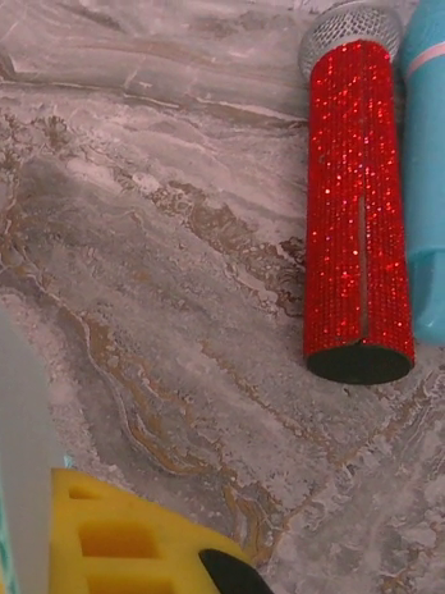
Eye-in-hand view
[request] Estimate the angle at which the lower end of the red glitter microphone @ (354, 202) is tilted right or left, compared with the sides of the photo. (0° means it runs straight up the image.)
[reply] 2 degrees right
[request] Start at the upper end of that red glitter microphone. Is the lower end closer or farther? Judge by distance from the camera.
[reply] Closer
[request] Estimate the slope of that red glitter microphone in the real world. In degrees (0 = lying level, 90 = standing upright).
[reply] 1 degree
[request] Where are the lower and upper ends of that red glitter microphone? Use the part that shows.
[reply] (360, 384) and (348, 1)
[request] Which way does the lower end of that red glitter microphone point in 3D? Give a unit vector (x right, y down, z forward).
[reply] (-0.09, 0.84, -0.53)
